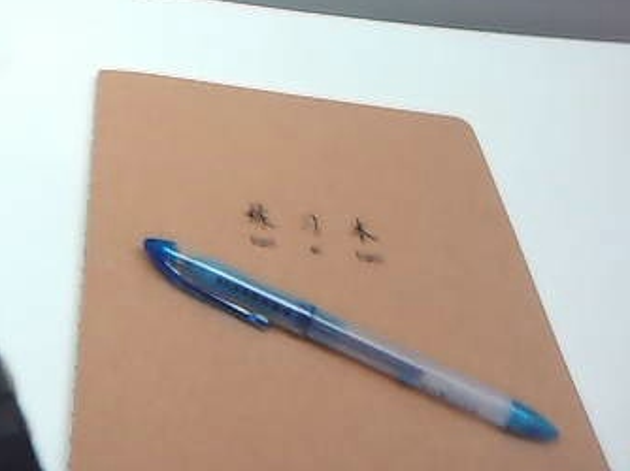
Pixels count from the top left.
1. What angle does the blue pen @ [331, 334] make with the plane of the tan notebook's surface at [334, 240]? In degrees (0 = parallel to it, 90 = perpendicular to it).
1 deg
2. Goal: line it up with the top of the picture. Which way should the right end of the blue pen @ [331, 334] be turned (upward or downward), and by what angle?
turn it 24 deg up
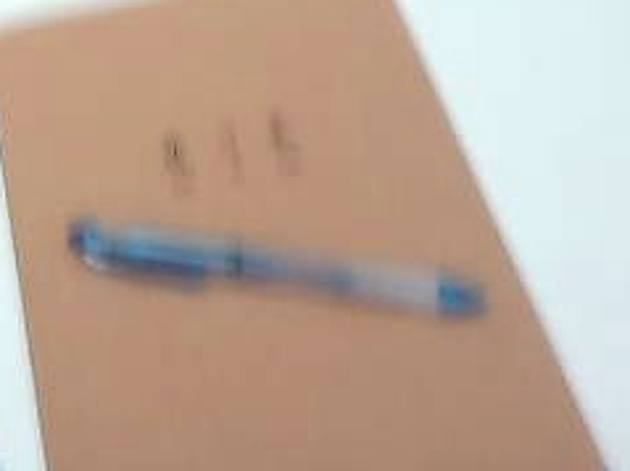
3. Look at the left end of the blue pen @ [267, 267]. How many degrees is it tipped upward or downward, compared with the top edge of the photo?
8 deg up
